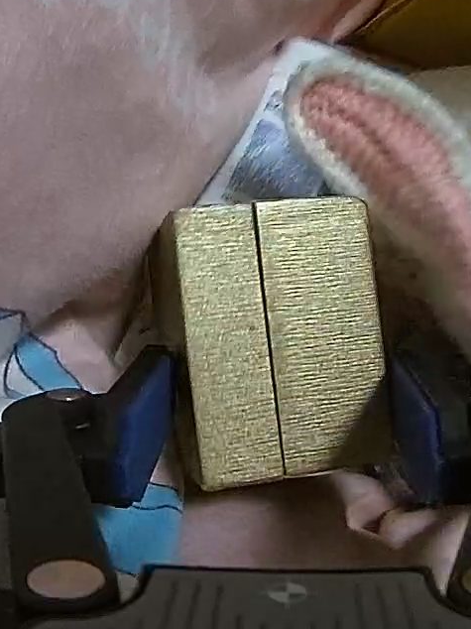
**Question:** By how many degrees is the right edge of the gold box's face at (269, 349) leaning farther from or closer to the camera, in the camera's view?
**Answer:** Farther by 12 degrees.

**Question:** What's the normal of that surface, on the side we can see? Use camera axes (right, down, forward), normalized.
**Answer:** [0.17, -0.01, -0.99]

